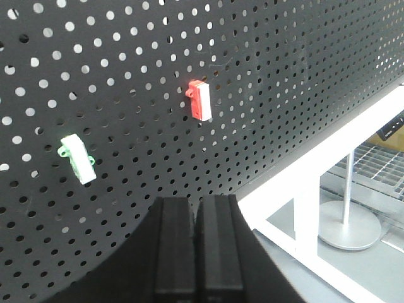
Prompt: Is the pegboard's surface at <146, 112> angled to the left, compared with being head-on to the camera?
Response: nope

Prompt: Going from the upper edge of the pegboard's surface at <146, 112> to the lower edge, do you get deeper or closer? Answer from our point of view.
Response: deeper

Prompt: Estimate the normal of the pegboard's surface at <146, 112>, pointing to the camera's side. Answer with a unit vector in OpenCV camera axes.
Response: x=0.62, y=0.35, z=-0.70

